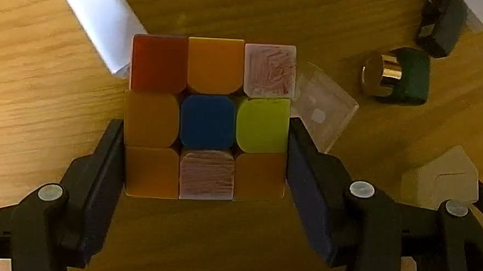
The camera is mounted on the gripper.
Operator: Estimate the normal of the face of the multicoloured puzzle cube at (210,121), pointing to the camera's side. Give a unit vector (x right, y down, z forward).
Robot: (0.16, 0.25, -0.96)
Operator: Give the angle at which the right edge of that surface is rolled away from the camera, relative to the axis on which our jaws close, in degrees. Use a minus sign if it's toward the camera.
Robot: 2
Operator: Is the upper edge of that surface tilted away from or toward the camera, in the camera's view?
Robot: toward
